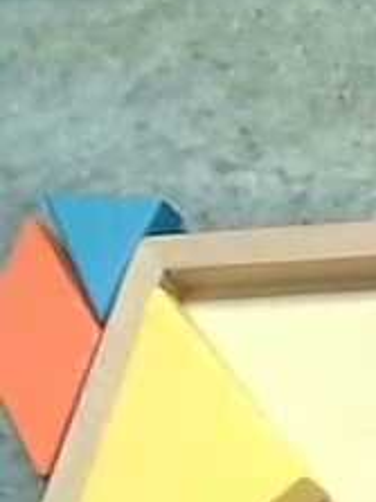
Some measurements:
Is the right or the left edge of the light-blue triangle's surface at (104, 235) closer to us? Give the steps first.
Normal (right, down, forward): [-0.55, -0.57, -0.61]
Result: right

